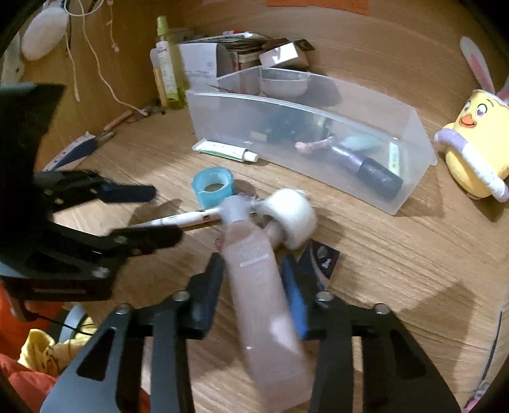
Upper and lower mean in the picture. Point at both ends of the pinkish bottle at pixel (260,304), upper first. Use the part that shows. (230,197) and (292,407)
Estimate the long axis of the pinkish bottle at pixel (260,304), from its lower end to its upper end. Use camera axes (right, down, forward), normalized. (-0.26, -0.72, 0.64)
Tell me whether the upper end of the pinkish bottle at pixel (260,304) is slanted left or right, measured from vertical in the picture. Left.
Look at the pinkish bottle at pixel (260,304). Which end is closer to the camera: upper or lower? The lower end.
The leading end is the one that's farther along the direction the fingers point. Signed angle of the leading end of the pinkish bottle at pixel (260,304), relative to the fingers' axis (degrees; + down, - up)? -35
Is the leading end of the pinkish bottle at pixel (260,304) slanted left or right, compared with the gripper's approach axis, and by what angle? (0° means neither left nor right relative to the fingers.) 17° left.
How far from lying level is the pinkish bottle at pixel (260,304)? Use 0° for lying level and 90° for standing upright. 0°.
